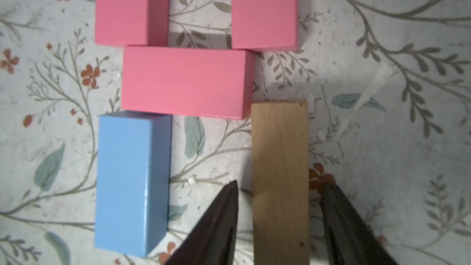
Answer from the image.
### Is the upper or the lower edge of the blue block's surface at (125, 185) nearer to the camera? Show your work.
Normal (right, down, forward): x=-0.34, y=0.23, z=-0.91
Result: Upper.

